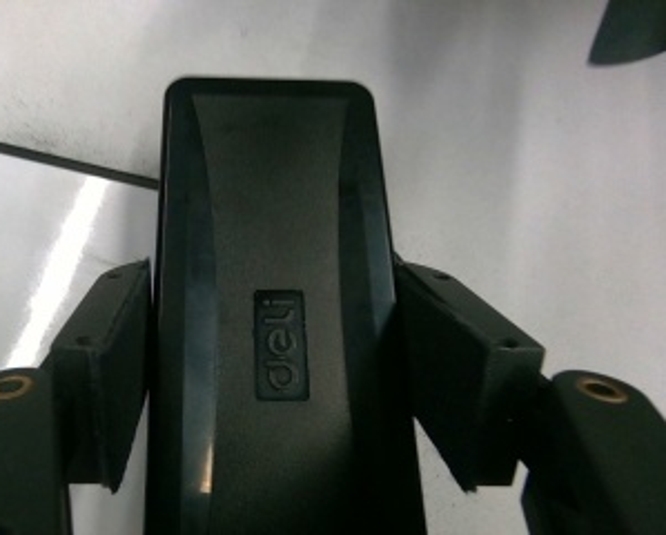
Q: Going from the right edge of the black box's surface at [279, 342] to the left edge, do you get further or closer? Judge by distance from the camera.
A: closer
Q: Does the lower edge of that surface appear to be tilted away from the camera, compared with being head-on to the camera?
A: nope
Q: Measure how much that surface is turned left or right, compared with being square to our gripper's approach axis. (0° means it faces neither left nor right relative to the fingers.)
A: 5° right
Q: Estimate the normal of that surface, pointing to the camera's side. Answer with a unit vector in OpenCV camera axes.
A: x=0.26, y=-0.35, z=-0.90
